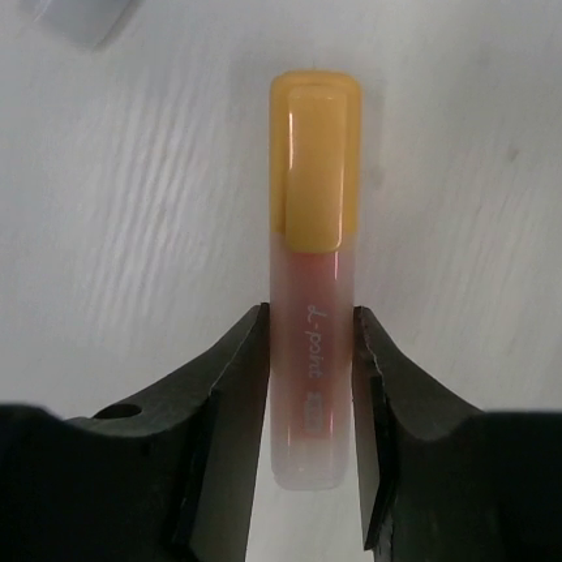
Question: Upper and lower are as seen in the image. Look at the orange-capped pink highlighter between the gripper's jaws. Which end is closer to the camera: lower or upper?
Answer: upper

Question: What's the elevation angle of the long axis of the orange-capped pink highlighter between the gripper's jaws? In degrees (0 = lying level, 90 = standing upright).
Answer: 8°

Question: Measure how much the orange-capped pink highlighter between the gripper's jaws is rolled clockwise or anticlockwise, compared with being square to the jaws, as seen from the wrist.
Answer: 3° clockwise

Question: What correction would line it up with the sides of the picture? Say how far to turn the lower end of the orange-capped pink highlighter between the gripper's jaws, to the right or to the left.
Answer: turn it 2° right

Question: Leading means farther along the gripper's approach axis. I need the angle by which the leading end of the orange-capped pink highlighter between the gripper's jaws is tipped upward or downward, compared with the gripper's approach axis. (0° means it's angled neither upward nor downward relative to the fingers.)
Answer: 46° up

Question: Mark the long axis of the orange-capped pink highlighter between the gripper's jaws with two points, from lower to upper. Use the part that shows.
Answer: column 303, row 489 and column 321, row 71

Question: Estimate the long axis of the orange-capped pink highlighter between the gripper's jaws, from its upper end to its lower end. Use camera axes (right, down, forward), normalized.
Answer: (-0.03, 0.99, 0.16)

